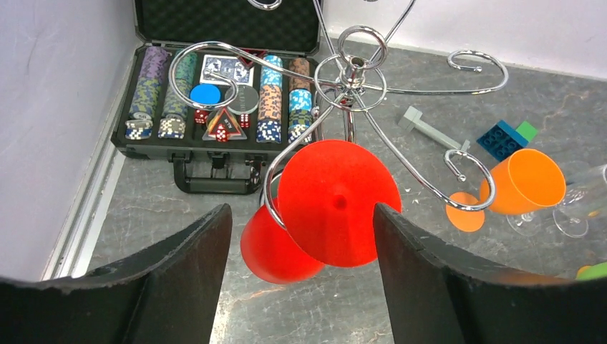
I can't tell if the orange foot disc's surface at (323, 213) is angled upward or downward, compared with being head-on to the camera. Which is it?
upward

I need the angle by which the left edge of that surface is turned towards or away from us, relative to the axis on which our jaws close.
12° towards us

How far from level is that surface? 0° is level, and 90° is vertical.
7°

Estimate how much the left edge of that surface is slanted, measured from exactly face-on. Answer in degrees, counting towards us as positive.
15

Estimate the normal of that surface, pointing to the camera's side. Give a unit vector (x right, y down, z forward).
(0.20, -0.32, -0.93)

